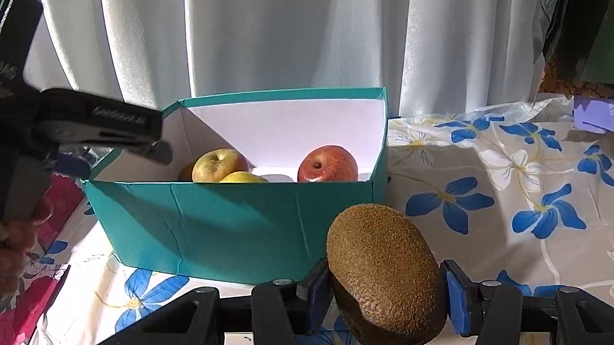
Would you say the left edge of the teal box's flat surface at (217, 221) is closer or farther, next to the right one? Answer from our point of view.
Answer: farther
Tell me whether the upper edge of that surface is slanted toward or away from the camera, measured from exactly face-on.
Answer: toward
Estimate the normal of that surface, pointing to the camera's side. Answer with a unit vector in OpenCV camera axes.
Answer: x=-0.22, y=0.53, z=-0.82
